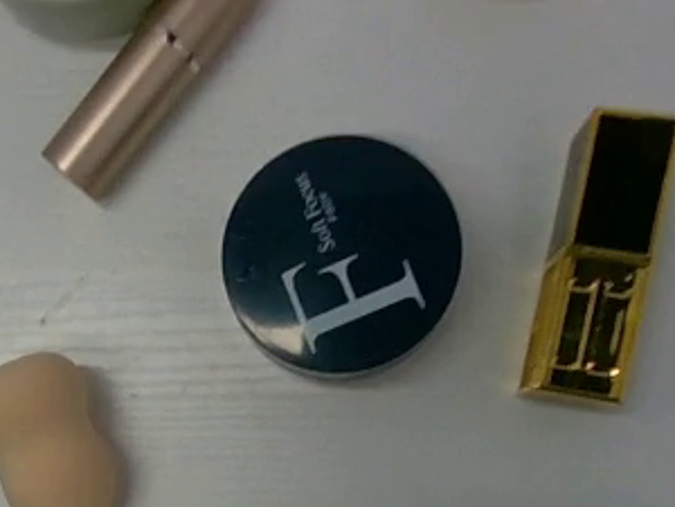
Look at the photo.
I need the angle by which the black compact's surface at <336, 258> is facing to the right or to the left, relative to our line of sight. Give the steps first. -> Normal (right, down, forward): x=0.00, y=-0.21, z=-0.98
Result: 0°.
